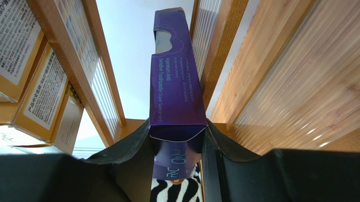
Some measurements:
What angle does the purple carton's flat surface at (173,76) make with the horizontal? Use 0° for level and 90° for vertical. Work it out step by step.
Normal (right, down, forward): [0.03, -0.67, -0.74]
Up: [-1.00, -0.02, -0.06]
Result: 89 degrees

